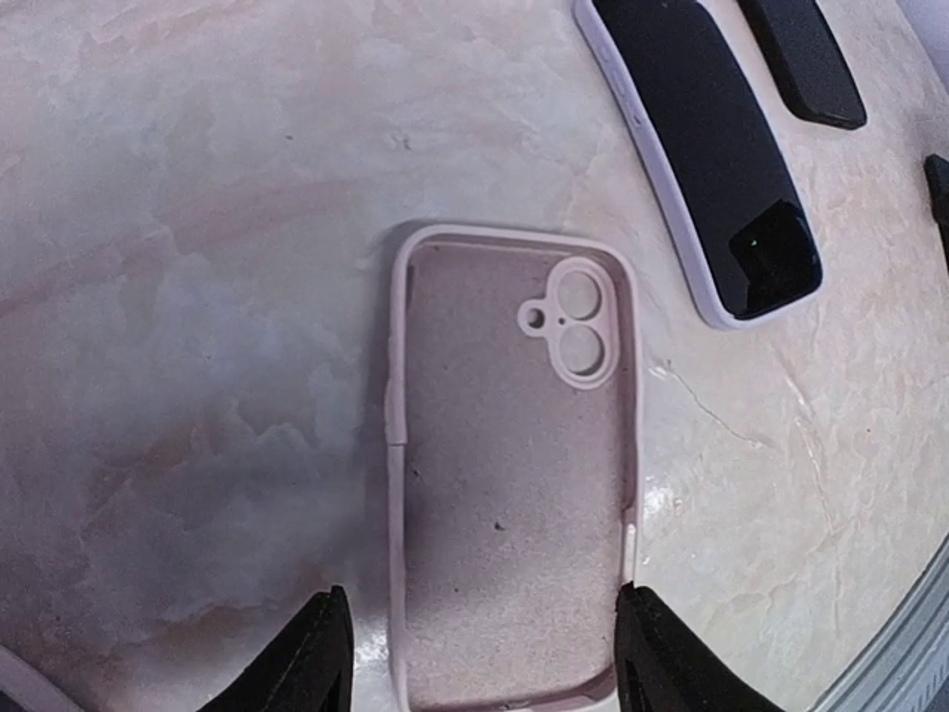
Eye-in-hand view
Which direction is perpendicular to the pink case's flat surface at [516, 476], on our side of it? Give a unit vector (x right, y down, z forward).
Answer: x=0.27, y=-0.11, z=-0.96
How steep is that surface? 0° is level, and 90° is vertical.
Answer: 0 degrees.
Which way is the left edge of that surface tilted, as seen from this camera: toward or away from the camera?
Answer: Toward.
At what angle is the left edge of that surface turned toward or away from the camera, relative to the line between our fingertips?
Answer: 16 degrees toward.
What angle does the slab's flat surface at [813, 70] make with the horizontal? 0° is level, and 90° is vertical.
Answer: 2 degrees.
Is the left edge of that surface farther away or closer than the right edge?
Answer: Closer.
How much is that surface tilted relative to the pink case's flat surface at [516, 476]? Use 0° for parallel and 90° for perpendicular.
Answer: 1 degree.
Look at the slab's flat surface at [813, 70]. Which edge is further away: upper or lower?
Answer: Upper.
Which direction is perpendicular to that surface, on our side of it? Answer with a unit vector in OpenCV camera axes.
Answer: x=0.26, y=-0.09, z=-0.96
